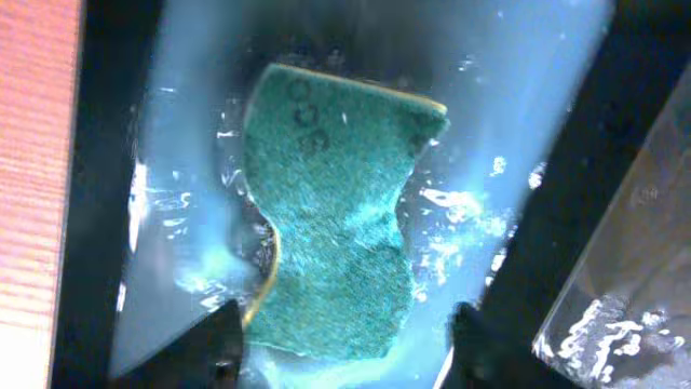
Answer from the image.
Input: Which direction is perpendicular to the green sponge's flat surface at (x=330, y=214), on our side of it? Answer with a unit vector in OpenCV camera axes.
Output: (0.12, 0.33, -0.94)
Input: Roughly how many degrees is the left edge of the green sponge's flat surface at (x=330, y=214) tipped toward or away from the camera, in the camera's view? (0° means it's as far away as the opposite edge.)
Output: Toward the camera by 5°
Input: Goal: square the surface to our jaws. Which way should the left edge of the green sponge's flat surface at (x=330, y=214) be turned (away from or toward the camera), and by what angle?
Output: Turn it away from the camera by 8°
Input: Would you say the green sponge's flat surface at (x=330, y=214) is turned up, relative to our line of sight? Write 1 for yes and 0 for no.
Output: 0
